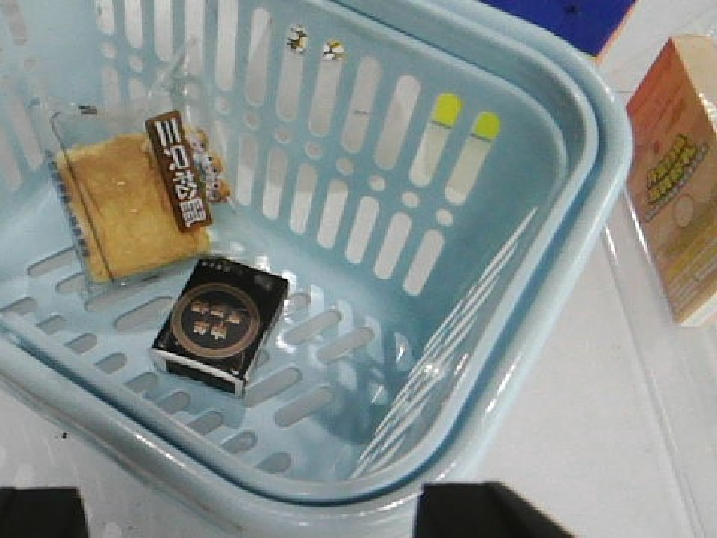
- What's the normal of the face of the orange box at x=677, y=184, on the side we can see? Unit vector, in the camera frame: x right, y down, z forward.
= [-0.98, -0.01, -0.20]
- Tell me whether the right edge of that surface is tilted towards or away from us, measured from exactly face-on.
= towards us
